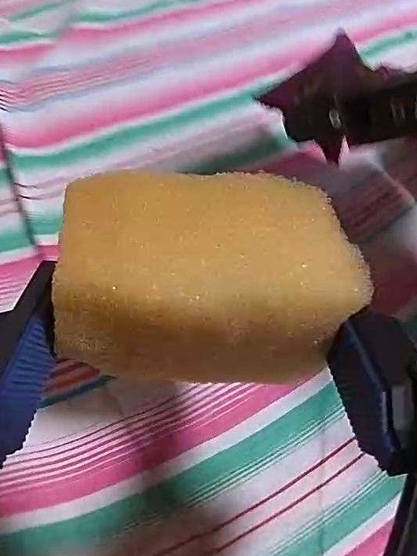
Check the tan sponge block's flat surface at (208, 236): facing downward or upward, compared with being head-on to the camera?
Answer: up
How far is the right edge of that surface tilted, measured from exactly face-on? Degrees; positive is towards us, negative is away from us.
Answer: -6
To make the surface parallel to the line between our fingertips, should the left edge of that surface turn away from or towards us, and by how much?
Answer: turn it away from us by 2°
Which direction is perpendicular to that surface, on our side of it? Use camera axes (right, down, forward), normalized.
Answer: (0.07, -0.66, -0.75)
